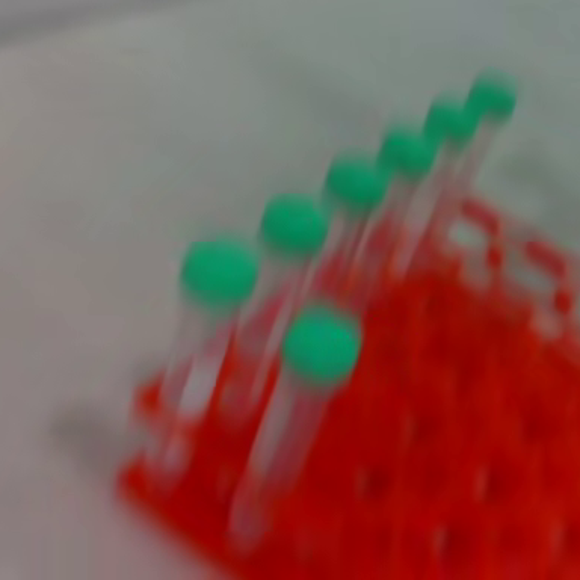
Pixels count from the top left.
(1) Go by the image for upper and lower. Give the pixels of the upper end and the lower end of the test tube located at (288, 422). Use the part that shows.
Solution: (337, 311) and (235, 541)
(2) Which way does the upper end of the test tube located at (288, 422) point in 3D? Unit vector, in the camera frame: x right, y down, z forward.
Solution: [0.25, -0.66, -0.70]
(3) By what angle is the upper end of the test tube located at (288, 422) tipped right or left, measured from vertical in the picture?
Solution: 24 deg right
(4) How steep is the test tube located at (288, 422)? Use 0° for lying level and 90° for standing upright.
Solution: 87 deg
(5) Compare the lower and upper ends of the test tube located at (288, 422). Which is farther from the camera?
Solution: the lower end
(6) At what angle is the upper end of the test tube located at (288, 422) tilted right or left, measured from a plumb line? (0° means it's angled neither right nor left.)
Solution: 2 deg right
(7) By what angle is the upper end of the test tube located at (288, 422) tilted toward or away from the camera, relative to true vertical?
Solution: 3 deg toward the camera
